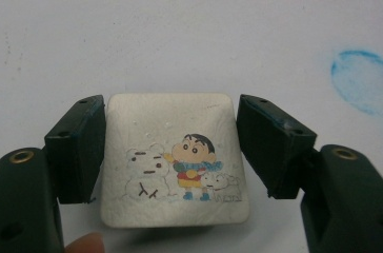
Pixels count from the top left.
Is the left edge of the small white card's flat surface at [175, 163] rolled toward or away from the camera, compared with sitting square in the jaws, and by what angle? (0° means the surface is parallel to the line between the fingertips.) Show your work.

Normal (right, down, forward): x=0.14, y=-0.40, z=-0.91
Line between the fingertips: x=0.99, y=0.00, z=0.14
Result: Toward the camera by 1 degree.

